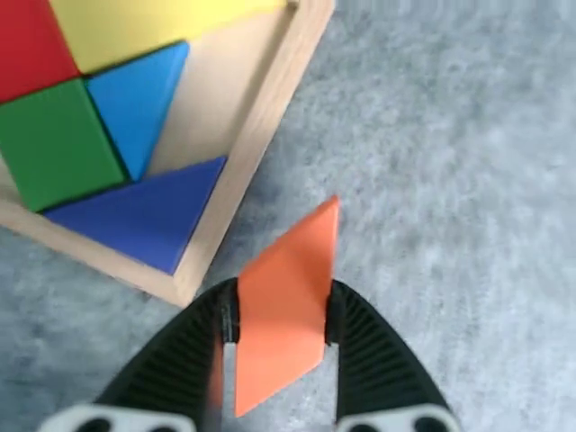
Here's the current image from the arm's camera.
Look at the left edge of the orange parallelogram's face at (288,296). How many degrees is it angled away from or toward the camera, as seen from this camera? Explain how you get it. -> Normal (right, down, forward): [0.03, 0.39, -0.92]
Result: toward by 2°
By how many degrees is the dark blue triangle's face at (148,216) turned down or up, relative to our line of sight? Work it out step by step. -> Normal (right, down, forward): [-0.01, 0.25, -0.97]
Result: down by 15°
